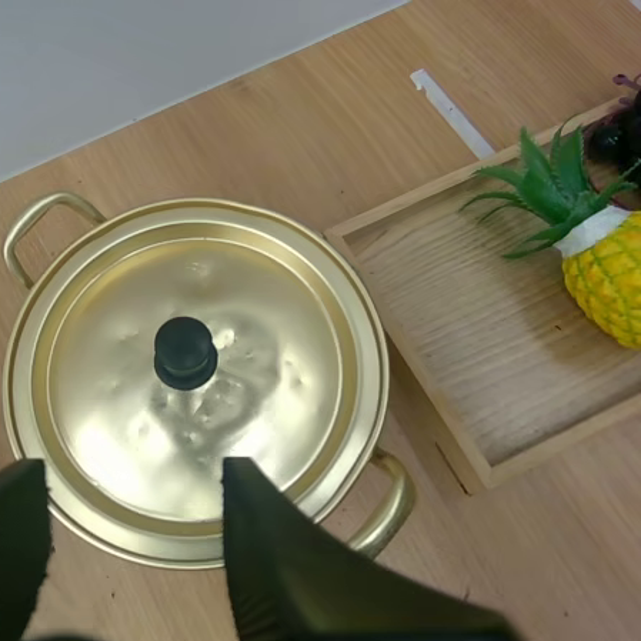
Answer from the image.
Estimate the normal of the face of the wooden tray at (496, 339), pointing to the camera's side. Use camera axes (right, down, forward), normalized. [0.12, -0.37, -0.92]
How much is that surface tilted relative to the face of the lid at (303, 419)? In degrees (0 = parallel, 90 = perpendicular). 2°
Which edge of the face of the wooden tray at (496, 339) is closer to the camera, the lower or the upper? the lower edge
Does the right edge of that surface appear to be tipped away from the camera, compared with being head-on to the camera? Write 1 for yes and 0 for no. 1
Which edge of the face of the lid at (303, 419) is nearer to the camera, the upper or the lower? the lower edge
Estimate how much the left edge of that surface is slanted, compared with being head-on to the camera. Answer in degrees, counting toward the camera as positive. 4
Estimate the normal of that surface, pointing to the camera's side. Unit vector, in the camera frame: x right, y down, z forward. [0.09, -0.39, -0.92]
